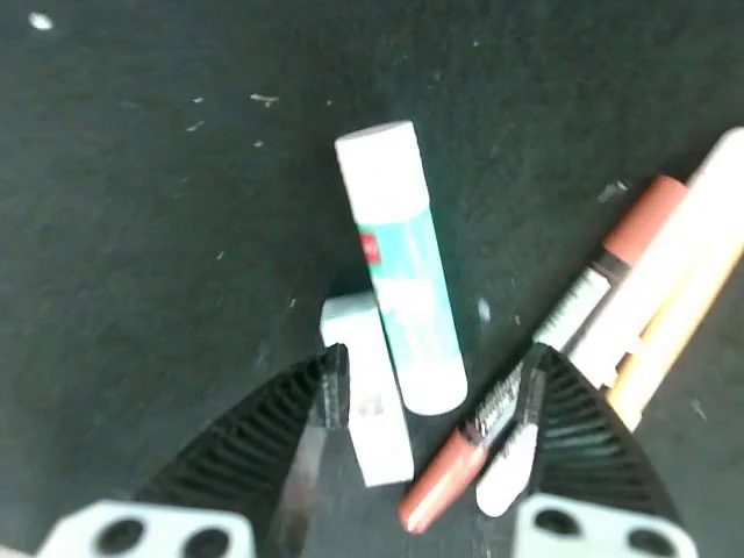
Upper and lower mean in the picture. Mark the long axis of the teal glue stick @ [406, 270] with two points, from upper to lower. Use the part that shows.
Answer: [370, 127] and [441, 413]
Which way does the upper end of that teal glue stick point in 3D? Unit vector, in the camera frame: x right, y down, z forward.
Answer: x=-0.25, y=-0.91, z=-0.34
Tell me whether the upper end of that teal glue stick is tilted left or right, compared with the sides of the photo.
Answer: left
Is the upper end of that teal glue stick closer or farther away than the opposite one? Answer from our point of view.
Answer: closer
